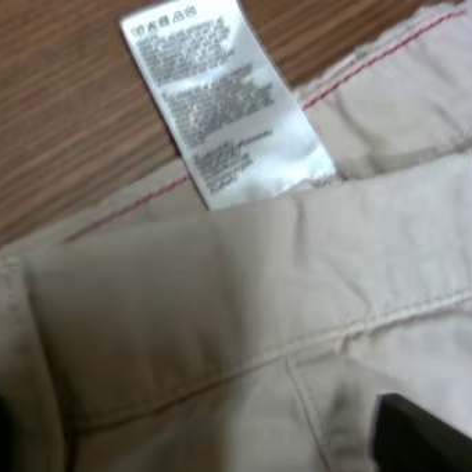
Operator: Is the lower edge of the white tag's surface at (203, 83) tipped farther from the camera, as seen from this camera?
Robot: nope
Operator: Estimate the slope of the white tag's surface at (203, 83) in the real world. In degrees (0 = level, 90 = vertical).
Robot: 1°
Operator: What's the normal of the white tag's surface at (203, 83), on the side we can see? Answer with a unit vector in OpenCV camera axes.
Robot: x=0.14, y=-0.20, z=-0.97
